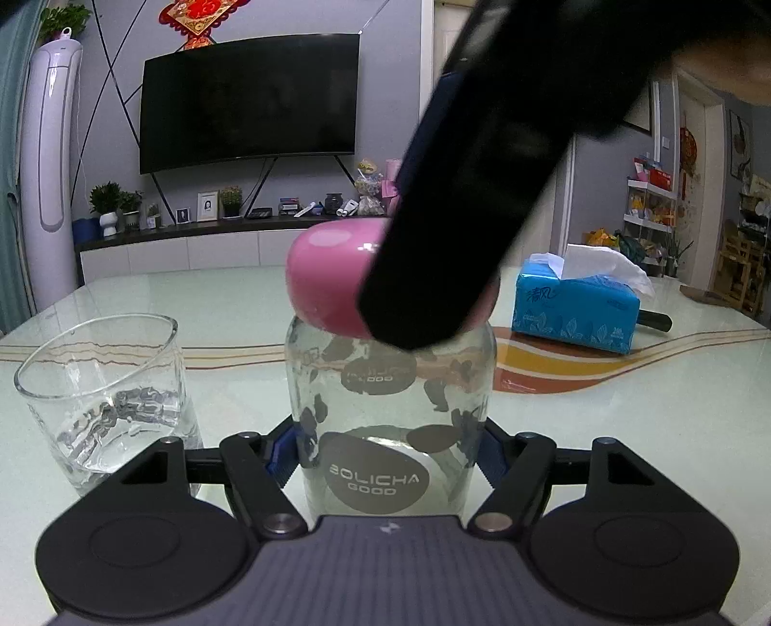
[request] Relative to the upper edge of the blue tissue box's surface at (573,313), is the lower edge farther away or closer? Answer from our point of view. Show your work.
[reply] Normal (right, down, forward): x=-0.31, y=0.22, z=-0.92
Result: Farther away.
